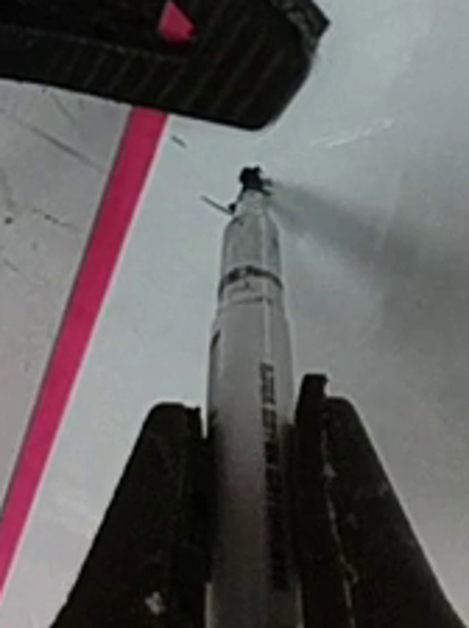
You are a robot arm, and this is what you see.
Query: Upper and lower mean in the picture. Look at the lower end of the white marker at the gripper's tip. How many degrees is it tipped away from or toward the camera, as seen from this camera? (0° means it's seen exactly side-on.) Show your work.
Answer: Ends: lower x=248, y=627; upper x=252, y=171
Axis, upper to lower (right, down, forward): (-0.02, 0.60, -0.80)
Result: Toward the camera by 51 deg.
